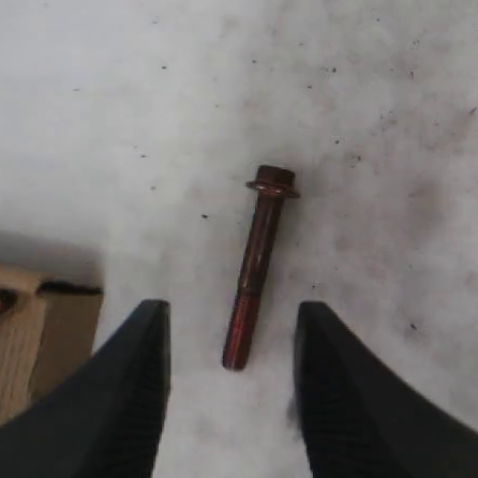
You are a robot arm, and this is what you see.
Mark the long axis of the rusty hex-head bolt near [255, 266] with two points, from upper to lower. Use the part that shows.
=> [278, 167] and [231, 369]
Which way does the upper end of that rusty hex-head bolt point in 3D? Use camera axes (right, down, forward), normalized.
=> (0.23, -0.97, -0.03)
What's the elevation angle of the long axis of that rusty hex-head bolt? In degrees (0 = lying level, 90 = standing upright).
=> 4 degrees
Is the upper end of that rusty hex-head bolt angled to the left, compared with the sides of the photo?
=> Nope
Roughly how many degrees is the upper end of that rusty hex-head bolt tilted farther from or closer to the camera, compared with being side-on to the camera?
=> Closer to the camera by 4 degrees
